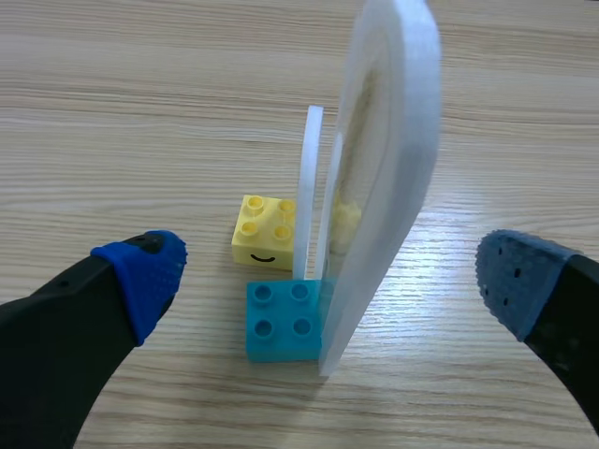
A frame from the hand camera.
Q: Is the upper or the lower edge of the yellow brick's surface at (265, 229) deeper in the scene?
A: upper
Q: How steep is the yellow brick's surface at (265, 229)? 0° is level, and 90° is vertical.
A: 10°
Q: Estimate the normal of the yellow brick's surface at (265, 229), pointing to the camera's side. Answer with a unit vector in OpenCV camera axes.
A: [0.00, -0.42, -0.91]
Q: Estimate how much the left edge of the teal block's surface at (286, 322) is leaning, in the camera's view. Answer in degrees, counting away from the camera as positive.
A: 0
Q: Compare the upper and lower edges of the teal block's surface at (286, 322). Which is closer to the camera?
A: lower
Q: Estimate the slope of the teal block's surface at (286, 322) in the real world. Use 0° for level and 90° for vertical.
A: 2°
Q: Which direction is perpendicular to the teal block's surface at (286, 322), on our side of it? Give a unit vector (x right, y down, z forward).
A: [0.03, -0.55, -0.84]
